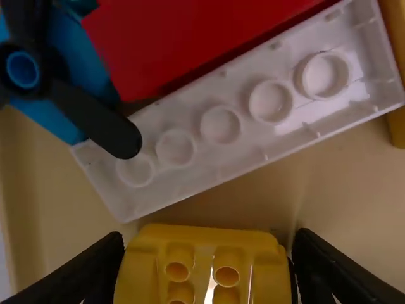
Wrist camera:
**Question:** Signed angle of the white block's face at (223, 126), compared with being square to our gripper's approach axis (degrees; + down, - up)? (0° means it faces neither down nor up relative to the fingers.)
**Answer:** -6

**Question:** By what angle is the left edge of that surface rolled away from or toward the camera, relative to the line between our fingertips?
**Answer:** 5° away.

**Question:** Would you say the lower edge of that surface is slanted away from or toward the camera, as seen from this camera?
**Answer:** Away.

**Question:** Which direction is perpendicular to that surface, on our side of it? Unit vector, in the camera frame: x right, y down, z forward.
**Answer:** x=-0.12, y=0.33, z=-0.94

